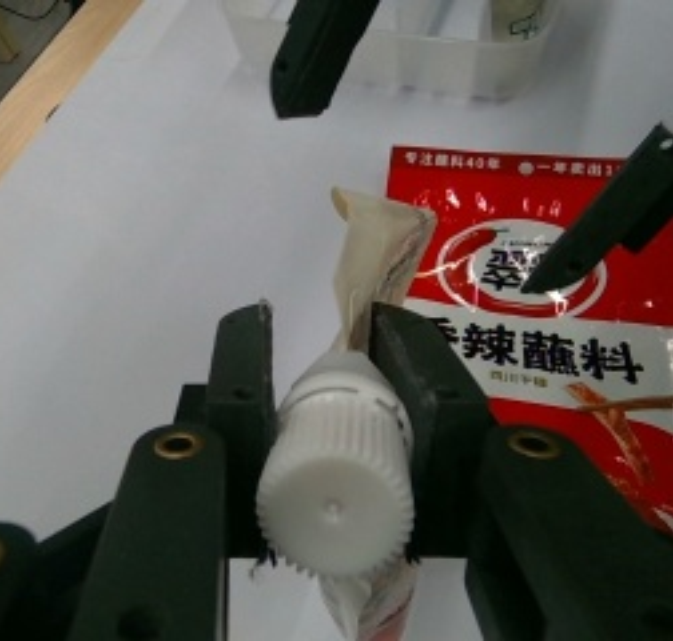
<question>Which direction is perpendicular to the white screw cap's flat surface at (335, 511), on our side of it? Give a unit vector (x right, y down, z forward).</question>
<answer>x=0.02, y=0.18, z=-0.98</answer>
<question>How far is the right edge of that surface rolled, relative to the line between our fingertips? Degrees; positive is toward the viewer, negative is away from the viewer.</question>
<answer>6</answer>
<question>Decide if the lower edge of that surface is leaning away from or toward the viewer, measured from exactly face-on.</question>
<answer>away from the viewer</answer>
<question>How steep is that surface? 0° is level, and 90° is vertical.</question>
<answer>39°</answer>
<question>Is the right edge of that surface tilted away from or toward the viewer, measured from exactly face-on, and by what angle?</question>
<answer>1° away from the viewer</answer>
